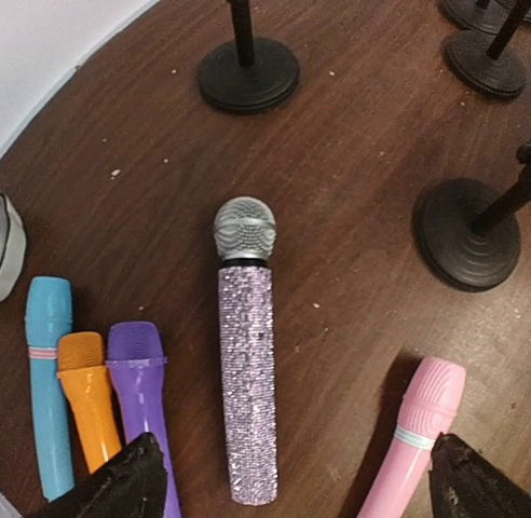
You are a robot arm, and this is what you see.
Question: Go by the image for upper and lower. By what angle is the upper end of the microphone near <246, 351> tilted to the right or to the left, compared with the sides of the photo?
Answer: left by 2°

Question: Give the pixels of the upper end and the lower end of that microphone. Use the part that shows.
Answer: <244, 198> and <253, 504>

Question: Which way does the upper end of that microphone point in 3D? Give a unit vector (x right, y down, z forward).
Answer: [-0.02, -0.98, 0.20]

